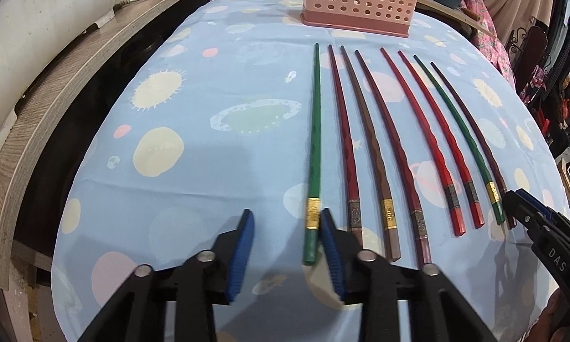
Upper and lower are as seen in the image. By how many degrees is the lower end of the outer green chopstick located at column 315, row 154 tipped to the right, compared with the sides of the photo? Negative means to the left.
-2
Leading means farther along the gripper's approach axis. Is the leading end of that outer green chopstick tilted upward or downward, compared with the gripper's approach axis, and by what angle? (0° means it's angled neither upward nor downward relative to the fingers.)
Upward by 41°.
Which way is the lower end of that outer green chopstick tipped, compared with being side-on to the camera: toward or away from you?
Toward me.
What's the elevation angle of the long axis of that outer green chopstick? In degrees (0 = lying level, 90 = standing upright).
0°.
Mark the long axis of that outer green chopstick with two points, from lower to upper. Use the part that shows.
column 309, row 265 and column 316, row 43
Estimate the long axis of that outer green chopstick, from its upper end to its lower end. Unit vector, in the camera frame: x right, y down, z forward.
(-0.10, 0.86, -0.50)
